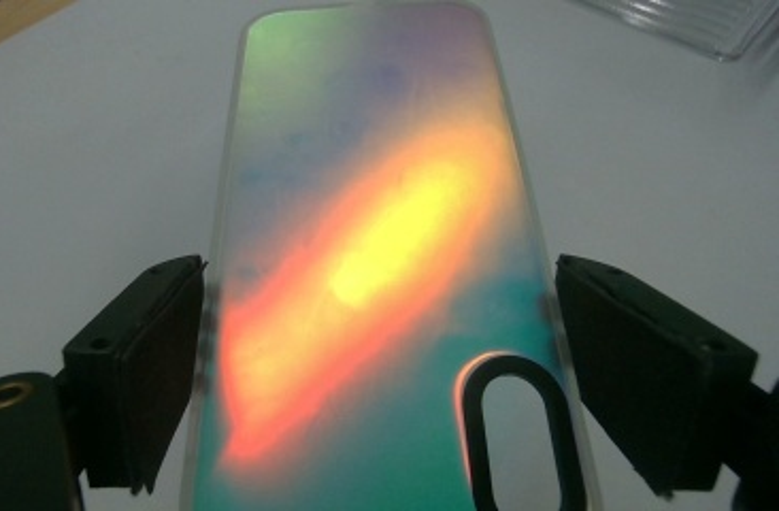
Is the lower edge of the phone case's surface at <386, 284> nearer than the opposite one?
Yep.
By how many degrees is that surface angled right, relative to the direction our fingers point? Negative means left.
-4
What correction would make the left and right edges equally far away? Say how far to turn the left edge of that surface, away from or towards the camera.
Turn it away from the camera by 4 degrees.
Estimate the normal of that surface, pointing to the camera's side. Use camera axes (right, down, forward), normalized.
[0.06, -0.45, -0.89]
